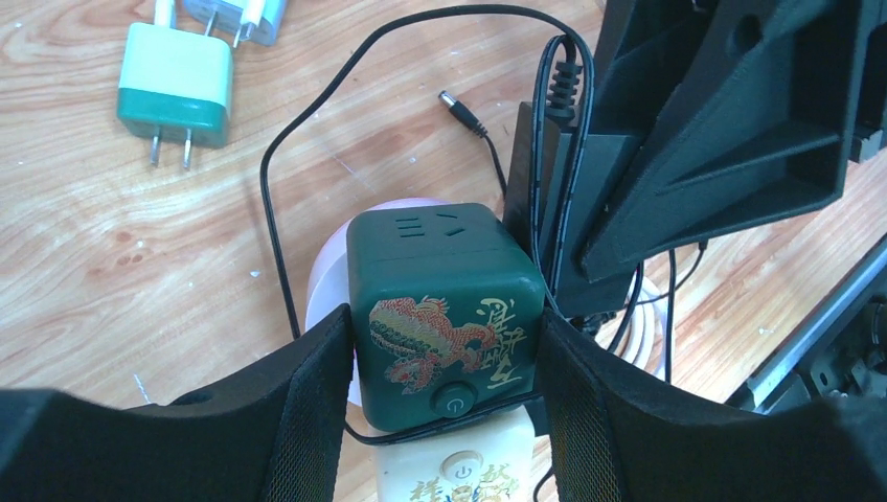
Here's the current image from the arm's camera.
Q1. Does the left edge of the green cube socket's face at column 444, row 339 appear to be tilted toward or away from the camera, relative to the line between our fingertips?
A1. toward

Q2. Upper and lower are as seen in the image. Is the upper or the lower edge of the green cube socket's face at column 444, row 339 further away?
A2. lower

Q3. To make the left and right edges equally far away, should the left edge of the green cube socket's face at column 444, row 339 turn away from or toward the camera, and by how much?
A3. turn it away from the camera by 12°

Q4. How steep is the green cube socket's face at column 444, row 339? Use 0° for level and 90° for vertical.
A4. 24°

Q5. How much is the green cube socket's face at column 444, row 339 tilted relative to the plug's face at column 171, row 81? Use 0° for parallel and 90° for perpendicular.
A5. 26°

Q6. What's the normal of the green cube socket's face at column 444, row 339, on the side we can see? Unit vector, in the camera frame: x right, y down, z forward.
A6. [0.18, 0.28, -0.94]

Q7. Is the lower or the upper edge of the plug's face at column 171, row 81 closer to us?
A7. lower

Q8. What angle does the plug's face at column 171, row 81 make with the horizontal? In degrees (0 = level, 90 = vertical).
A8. 2°

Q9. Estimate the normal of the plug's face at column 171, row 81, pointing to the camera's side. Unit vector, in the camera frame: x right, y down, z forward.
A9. [0.33, -0.15, -0.93]

